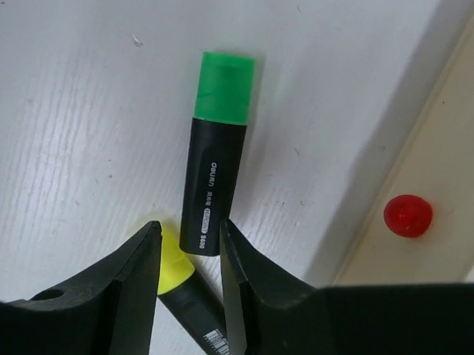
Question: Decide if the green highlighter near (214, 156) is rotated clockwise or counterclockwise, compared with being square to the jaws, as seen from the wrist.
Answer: Clockwise.

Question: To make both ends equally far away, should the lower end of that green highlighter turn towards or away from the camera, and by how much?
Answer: Turn it 12 degrees towards the camera.

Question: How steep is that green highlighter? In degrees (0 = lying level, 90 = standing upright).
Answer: 2 degrees.

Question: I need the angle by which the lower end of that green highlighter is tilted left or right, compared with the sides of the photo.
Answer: 11 degrees left.

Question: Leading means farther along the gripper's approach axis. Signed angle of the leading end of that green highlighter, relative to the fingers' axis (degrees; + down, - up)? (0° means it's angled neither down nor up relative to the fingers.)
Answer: -56

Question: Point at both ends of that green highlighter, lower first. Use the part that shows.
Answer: (194, 254) and (234, 54)

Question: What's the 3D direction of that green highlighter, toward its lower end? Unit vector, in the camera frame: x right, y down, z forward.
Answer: x=-0.21, y=0.95, z=0.23

